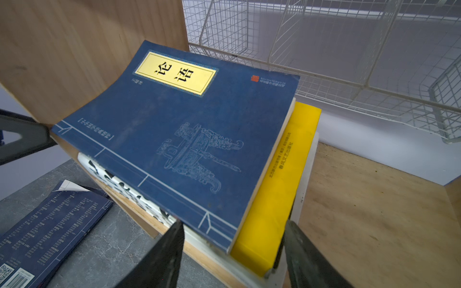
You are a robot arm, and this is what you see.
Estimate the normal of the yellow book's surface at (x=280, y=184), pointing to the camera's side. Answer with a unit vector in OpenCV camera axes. [-0.05, -0.60, -0.80]
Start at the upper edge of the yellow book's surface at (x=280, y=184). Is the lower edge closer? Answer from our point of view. Yes.
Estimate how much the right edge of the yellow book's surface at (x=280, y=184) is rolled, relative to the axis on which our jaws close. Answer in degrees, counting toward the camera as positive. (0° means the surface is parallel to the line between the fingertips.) 3
